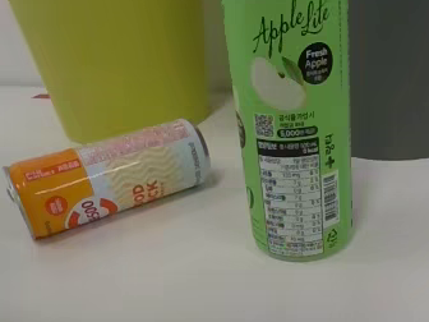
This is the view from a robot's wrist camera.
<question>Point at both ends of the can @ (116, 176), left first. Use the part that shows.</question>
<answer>(16, 208) and (207, 147)</answer>
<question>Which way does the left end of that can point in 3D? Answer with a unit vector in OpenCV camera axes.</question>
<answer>x=-0.90, y=0.31, z=-0.32</answer>
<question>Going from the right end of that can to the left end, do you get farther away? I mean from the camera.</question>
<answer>no</answer>
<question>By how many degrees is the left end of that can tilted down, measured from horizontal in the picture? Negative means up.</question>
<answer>18</answer>
